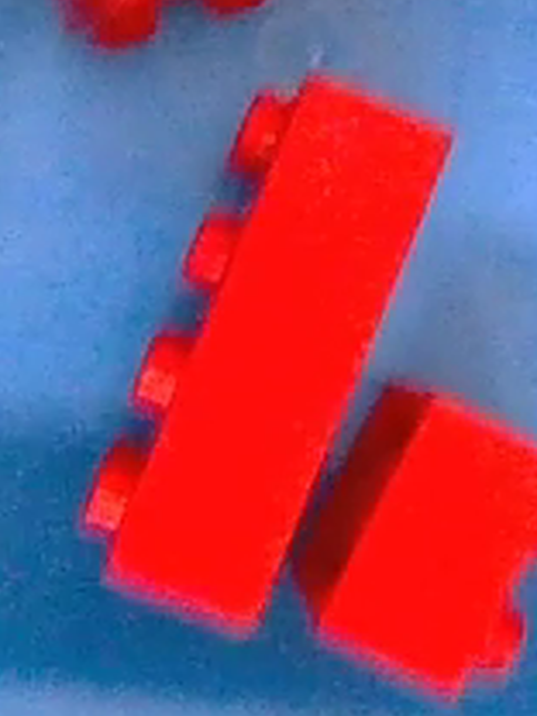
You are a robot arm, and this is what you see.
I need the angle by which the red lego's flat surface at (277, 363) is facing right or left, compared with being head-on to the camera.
5° right

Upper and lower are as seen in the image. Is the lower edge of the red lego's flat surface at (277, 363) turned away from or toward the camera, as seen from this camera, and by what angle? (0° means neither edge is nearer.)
3° away from the camera

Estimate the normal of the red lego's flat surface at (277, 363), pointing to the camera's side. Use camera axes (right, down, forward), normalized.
(0.09, 0.04, -1.00)

